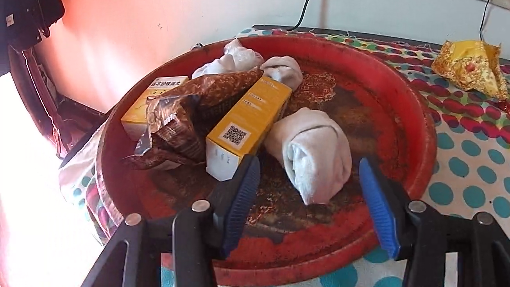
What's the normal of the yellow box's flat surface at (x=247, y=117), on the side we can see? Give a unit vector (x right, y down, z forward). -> [0.17, -0.56, -0.81]
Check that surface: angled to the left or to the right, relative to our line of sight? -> To the right.
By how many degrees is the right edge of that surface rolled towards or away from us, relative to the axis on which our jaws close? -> 19° away from us.
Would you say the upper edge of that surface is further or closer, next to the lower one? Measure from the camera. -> Further.
